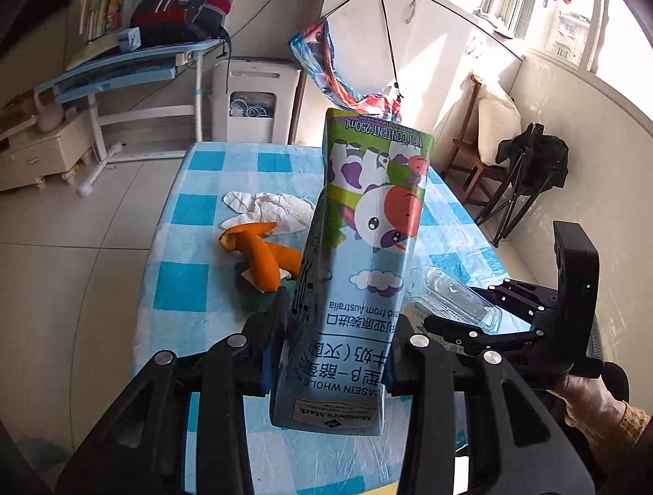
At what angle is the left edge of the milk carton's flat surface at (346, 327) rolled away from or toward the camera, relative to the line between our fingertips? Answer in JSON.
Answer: {"direction": "none", "degrees": 0}
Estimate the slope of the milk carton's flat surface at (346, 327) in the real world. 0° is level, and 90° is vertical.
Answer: 41 degrees
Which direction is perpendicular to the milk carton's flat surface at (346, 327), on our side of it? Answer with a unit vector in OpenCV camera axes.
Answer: x=0.02, y=0.00, z=-1.00
